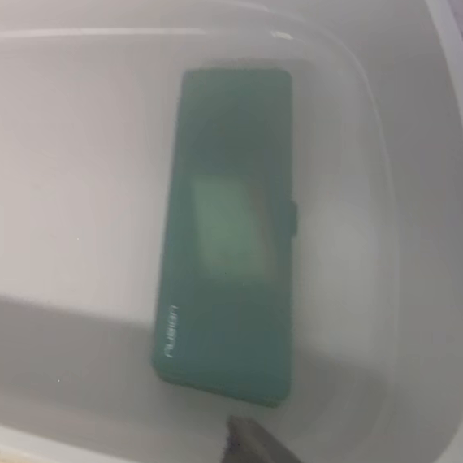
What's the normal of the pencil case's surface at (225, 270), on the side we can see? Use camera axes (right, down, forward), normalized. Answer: [0.01, -0.36, -0.93]
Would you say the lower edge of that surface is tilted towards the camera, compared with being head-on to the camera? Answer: yes
